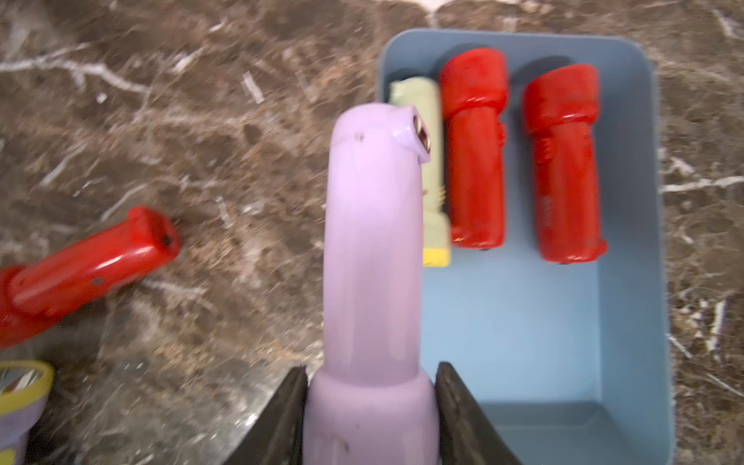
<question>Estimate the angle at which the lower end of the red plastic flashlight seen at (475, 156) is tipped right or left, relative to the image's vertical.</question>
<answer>Right by 1°.</answer>
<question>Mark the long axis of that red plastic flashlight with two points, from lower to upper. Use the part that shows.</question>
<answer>(477, 248) and (473, 49)</answer>
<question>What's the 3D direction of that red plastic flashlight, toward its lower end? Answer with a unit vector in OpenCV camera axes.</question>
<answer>[0.01, 1.00, -0.02]</answer>
